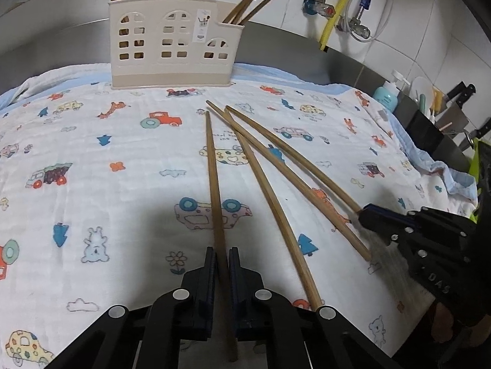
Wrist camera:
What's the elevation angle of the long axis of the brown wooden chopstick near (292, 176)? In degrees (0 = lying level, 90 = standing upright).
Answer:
1 degree
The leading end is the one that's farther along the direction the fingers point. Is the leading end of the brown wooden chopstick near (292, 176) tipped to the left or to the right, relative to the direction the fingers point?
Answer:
to the left
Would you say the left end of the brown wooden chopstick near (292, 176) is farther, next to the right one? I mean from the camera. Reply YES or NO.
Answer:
YES
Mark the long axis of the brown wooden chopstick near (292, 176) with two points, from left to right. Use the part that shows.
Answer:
(205, 102) and (369, 260)
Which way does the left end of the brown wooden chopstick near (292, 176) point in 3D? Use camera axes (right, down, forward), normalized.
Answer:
[-0.65, -0.67, 0.36]
